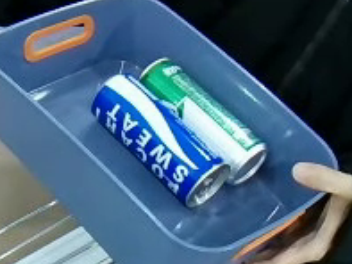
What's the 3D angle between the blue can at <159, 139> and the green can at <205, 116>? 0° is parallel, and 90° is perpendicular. 1°
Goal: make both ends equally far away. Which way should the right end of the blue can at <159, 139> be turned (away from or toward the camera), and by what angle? Turn it 23° away from the camera
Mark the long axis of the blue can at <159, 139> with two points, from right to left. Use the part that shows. <215, 193> and <101, 86>
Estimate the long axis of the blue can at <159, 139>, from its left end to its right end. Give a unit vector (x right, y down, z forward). x=0.67, y=0.63, z=-0.38
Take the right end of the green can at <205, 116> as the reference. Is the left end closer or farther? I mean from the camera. Farther
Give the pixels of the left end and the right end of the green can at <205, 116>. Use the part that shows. <147, 67> and <260, 167>
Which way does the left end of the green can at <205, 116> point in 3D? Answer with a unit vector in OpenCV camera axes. x=-0.68, y=-0.63, z=0.39
